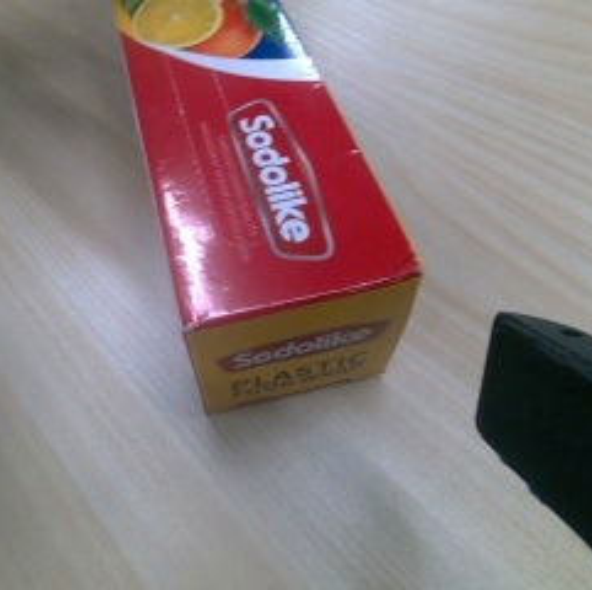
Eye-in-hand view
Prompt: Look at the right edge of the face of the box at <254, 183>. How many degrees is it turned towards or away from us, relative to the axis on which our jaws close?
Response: towards by 9 degrees

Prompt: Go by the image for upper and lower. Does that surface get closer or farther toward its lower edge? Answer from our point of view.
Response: closer

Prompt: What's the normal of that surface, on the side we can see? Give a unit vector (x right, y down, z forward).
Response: [0.04, -0.51, -0.86]

